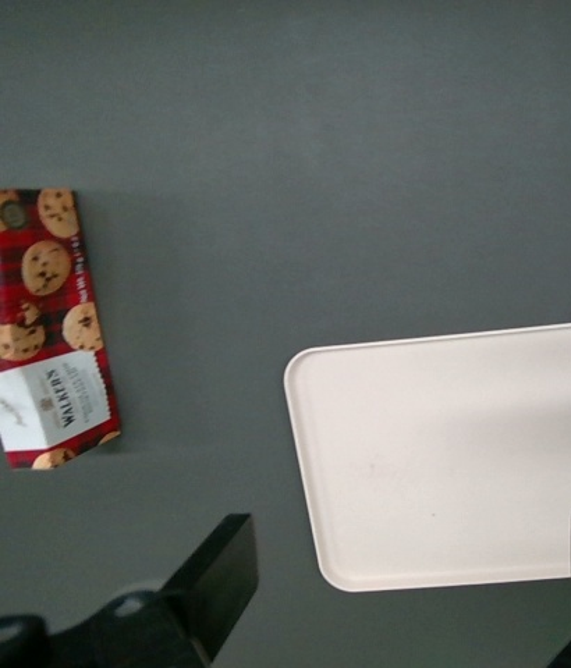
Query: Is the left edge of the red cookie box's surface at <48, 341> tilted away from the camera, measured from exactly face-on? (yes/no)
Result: No.
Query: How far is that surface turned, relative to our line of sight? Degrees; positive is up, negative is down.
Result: 4
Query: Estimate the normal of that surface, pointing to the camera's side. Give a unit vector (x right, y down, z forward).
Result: x=0.88, y=-0.06, z=-0.47
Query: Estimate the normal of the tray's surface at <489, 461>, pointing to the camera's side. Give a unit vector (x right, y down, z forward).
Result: x=-0.33, y=0.22, z=-0.92
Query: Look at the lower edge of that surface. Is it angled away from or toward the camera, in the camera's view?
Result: Away.
